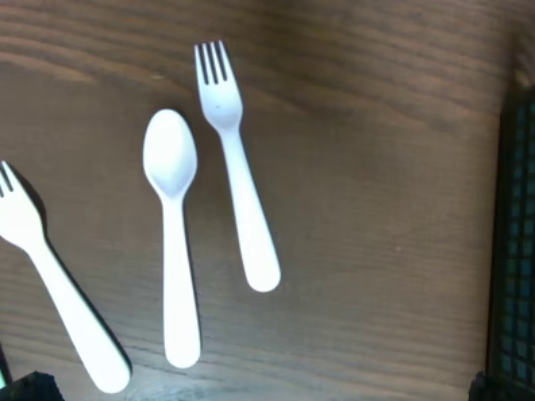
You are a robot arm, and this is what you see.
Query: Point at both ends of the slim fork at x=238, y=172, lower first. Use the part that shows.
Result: x=267, y=291 and x=206, y=42
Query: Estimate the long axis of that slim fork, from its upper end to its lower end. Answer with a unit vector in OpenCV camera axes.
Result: [0.24, 0.97, -0.07]
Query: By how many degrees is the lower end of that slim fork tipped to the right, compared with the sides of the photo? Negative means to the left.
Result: 14
